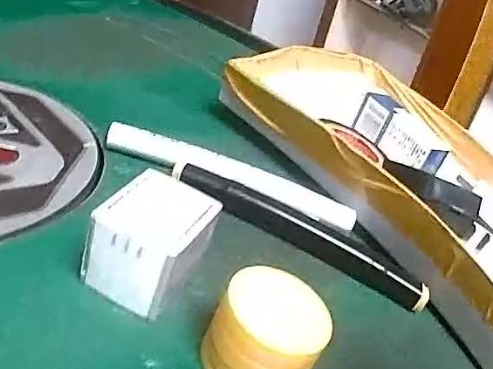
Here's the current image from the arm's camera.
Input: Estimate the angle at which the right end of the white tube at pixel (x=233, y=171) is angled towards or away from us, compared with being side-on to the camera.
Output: 6 deg away.
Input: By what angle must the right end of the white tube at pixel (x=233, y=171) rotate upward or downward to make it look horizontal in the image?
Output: Turn it 20 deg up.
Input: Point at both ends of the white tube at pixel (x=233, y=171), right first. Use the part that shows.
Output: (x=355, y=222) and (x=107, y=131)
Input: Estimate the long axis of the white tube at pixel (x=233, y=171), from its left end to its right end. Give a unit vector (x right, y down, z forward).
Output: [0.94, 0.32, 0.13]
